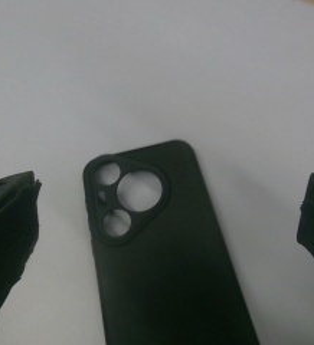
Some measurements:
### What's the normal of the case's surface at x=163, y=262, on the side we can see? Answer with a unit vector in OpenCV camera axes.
(-0.07, -0.44, -0.90)

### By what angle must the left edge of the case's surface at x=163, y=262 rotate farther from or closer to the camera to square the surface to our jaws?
Turn it closer to the camera by 8°.

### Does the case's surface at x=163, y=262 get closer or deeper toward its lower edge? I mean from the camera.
Closer.

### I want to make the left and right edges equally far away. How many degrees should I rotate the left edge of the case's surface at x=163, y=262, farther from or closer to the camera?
Turn it closer to the camera by 3°.

